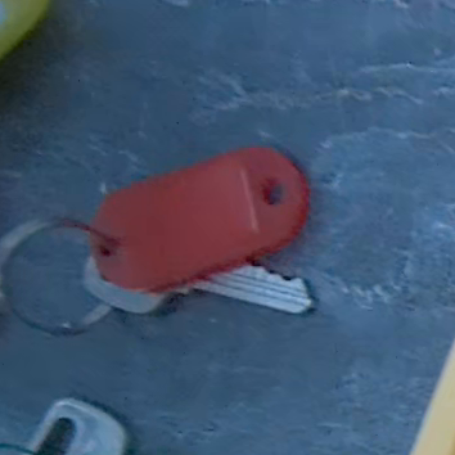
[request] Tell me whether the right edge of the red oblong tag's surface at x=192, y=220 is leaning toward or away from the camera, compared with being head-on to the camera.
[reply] toward
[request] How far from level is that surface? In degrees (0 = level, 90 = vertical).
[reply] 3°
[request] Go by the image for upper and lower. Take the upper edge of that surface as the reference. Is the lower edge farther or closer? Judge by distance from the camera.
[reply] closer
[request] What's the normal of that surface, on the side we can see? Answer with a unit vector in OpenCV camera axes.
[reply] x=-0.72, y=-0.24, z=-0.66
